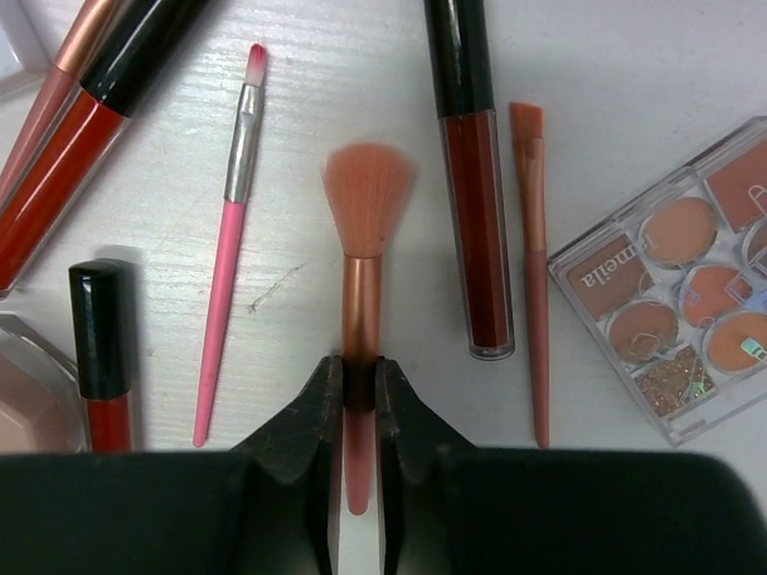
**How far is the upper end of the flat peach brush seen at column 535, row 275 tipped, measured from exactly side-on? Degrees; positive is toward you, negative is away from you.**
23

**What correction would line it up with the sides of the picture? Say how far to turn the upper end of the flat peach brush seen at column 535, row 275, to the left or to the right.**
Turn it 3 degrees to the right.

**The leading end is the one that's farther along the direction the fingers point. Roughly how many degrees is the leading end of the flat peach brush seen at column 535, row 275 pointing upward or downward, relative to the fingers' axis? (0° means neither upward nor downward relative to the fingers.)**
62 degrees upward.

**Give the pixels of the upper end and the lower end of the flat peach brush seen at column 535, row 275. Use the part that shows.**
column 526, row 101 and column 543, row 447

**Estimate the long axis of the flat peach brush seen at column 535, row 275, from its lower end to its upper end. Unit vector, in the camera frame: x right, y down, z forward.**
x=-0.16, y=-0.93, z=-0.34

